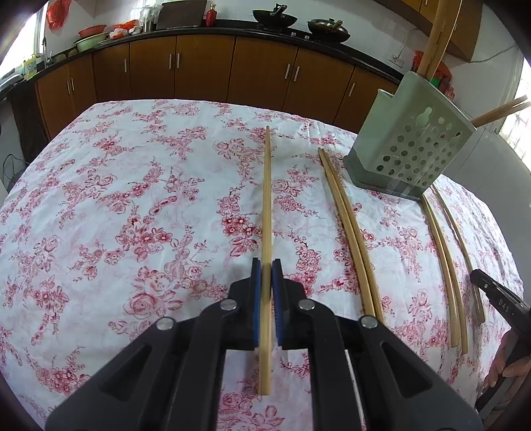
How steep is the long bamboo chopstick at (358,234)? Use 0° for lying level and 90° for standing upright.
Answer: 1 degree
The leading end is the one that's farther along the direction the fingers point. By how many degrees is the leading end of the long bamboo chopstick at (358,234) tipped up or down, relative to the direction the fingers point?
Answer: up by 36 degrees
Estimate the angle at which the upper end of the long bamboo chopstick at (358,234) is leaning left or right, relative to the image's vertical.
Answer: left by 18 degrees
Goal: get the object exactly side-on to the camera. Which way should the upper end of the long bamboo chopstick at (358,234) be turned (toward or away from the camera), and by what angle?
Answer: turn it toward the camera by 34 degrees
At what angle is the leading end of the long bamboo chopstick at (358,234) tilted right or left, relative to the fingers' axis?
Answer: left by 3 degrees
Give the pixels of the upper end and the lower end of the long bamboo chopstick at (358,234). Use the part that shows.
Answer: (322,147) and (381,325)
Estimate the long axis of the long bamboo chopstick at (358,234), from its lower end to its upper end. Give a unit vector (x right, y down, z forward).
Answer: x=-0.05, y=-0.78, z=0.62
